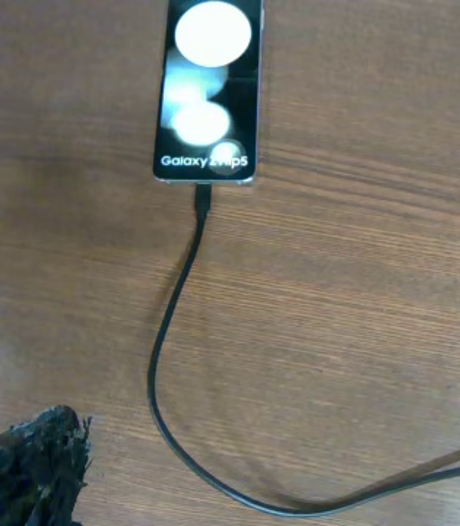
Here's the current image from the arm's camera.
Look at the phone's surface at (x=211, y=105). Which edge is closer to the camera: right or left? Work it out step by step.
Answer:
Normal (right, down, forward): [-0.16, -0.25, -0.96]
Result: the right edge
